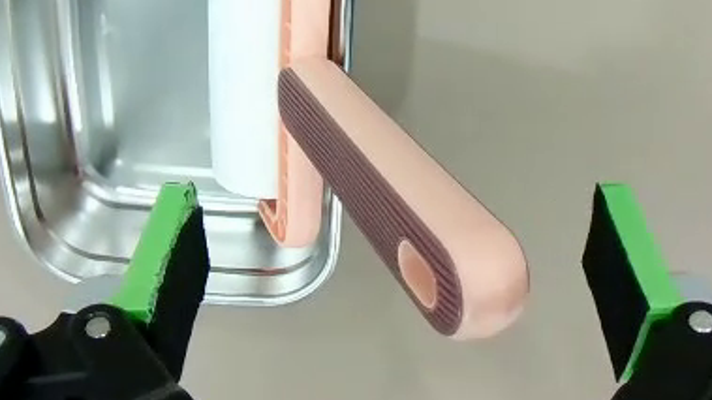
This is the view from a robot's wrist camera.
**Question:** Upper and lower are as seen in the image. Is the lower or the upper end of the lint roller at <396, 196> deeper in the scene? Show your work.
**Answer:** Ends: lower <505, 327>; upper <291, 62>
Axis, upper to lower (right, down, forward): [0.37, 0.53, -0.76]
Result: Upper

